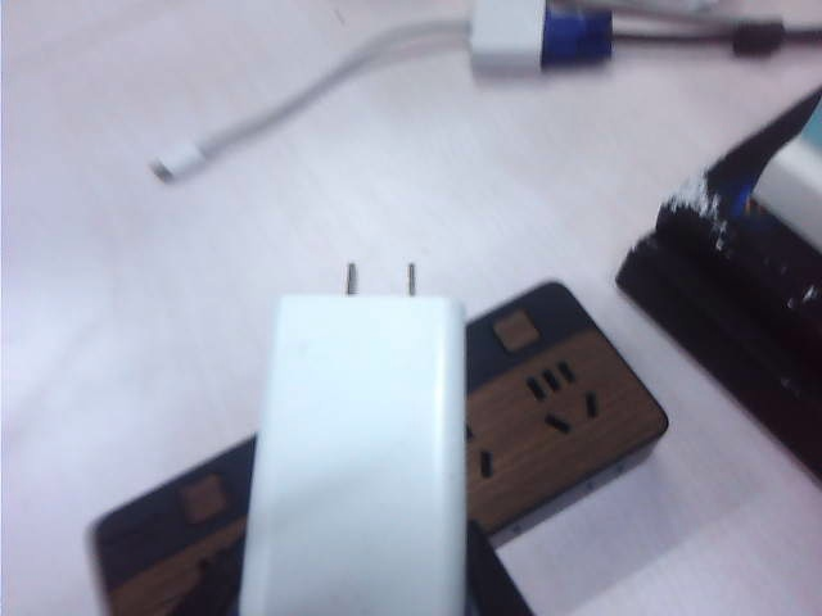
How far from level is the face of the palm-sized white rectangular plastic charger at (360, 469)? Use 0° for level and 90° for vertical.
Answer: 7°
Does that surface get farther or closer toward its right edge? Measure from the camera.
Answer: closer
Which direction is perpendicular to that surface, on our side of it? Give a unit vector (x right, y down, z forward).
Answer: x=-0.07, y=-0.38, z=-0.92
